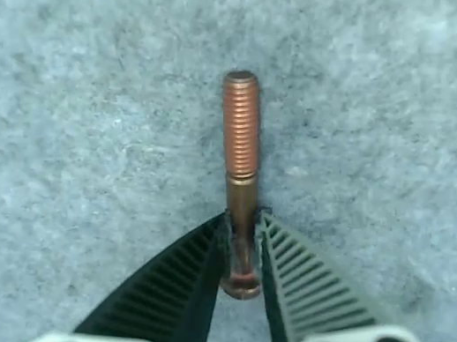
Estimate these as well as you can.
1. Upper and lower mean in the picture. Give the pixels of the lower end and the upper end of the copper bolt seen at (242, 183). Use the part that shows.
(242, 298) and (242, 71)
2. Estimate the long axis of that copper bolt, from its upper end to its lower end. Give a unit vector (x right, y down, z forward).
[0.02, 0.89, 0.46]
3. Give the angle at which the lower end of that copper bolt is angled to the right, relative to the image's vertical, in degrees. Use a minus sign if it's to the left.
0
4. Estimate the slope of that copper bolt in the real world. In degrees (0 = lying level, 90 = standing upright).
5°
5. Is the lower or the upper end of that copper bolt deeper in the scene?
Lower
